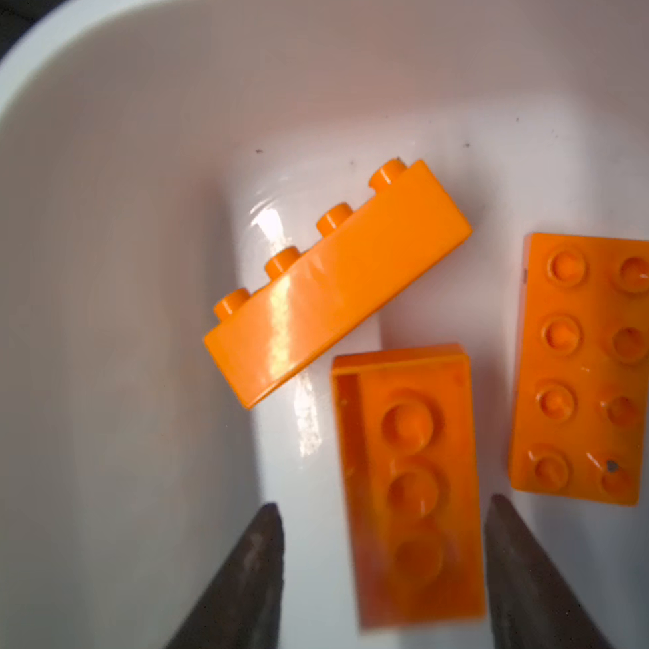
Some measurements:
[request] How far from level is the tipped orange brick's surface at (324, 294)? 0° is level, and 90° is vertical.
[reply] 1 degree.
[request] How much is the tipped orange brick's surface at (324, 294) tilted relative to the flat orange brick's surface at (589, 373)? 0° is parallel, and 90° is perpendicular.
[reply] 0 degrees.
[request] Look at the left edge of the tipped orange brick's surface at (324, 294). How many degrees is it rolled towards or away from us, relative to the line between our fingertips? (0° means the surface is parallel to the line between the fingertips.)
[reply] 9 degrees away from us.
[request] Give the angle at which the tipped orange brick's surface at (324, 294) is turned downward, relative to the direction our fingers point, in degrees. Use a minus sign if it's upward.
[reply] -24
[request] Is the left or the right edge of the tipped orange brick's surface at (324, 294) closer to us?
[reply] The right edge.
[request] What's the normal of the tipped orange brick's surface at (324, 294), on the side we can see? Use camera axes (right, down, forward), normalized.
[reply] x=-0.25, y=0.16, z=-0.95
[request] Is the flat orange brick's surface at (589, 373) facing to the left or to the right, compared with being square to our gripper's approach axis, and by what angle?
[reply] 10 degrees to the left.
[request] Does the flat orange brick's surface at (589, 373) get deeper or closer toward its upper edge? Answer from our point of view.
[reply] Closer.
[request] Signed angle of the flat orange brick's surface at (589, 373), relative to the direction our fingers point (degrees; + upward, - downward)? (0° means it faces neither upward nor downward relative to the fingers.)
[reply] 24
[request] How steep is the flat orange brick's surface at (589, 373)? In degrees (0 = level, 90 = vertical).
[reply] 1 degree.
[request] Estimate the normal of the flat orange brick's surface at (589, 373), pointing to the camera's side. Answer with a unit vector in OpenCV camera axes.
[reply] x=-0.25, y=0.16, z=-0.96
